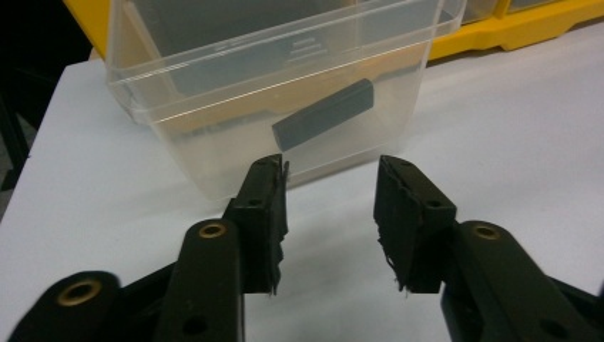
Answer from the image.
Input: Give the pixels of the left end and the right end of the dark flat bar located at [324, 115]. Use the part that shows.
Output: [275, 140] and [374, 90]
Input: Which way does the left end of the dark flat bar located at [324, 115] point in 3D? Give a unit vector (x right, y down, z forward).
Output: x=-0.89, y=0.43, z=0.16
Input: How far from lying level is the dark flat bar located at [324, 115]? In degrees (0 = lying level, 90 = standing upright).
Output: 18 deg
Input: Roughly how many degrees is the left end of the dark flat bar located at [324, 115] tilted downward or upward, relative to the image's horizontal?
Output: 27 deg downward
